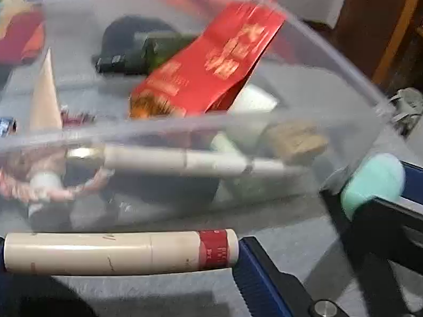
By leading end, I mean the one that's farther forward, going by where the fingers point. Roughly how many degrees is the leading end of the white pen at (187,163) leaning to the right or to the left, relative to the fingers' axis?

72 degrees right

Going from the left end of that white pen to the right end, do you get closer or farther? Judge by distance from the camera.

farther

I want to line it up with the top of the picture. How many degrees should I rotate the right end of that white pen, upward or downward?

turn it 4 degrees up

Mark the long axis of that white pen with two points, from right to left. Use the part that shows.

(306,171) and (66,154)

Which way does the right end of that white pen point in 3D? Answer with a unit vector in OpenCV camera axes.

x=0.82, y=0.07, z=0.57

